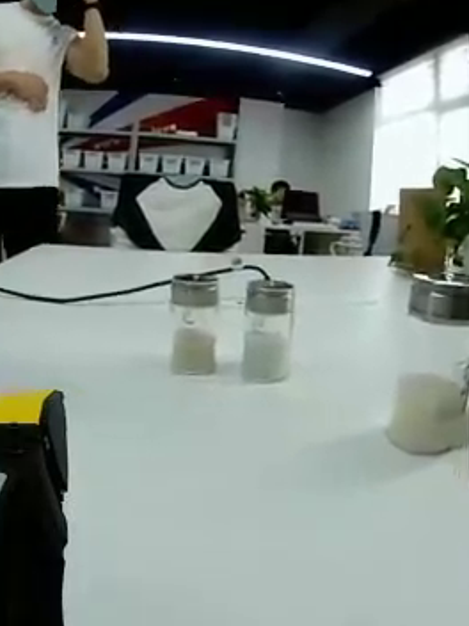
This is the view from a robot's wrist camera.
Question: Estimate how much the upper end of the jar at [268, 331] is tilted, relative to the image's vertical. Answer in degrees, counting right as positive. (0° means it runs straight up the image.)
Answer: 2

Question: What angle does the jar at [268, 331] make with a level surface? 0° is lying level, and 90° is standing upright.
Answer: 88°

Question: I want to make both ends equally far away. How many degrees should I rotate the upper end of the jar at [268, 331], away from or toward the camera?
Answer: Turn it 18° away from the camera

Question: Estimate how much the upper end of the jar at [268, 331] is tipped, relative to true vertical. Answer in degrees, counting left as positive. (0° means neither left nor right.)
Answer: 2

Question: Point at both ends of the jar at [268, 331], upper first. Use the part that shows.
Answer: [270, 280] and [266, 382]

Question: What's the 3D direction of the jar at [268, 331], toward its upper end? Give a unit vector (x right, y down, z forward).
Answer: (0.03, -0.96, -0.26)

